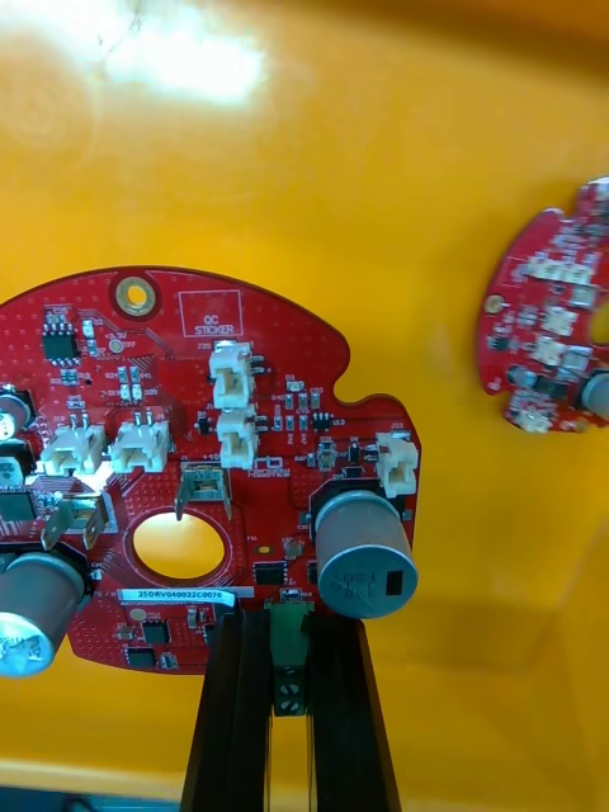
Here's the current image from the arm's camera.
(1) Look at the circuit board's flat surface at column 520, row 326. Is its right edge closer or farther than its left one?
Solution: Farther.
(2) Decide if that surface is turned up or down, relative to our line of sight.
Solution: Down.
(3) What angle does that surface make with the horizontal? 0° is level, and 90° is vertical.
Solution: 7°.
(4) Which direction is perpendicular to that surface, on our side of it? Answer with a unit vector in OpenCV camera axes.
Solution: [0.16, 0.43, -0.89]
